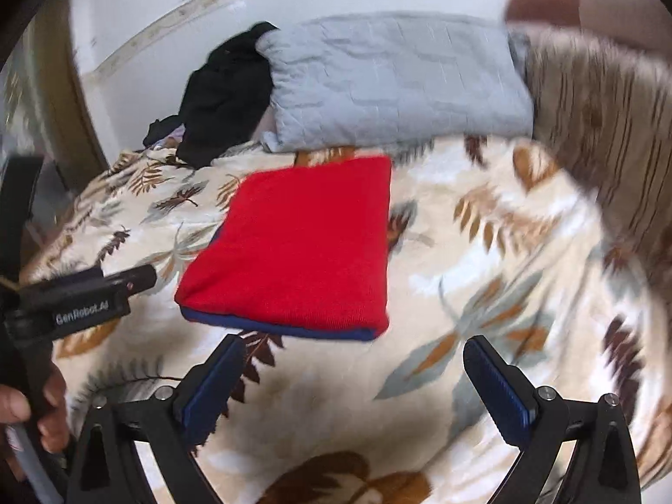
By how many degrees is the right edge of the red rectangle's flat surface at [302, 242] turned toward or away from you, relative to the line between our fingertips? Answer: toward me by 2 degrees
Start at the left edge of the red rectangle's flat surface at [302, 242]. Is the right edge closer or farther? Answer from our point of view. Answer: closer
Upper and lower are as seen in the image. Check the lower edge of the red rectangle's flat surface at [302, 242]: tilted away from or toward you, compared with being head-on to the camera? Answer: toward me
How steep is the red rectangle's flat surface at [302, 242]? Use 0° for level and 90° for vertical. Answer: 5 degrees
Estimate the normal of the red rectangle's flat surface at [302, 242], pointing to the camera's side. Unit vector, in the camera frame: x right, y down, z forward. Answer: [-0.07, -0.67, -0.74]
